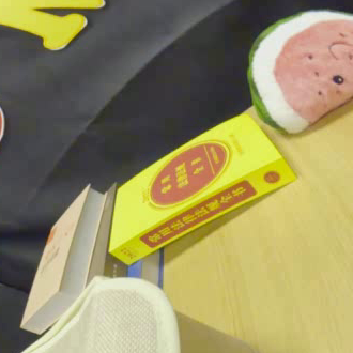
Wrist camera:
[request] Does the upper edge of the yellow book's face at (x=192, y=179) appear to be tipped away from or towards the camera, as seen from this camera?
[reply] Away.
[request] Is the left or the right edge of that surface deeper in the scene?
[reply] The left edge.
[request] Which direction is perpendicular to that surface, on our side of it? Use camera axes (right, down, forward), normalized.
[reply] x=-0.62, y=-0.65, z=-0.44
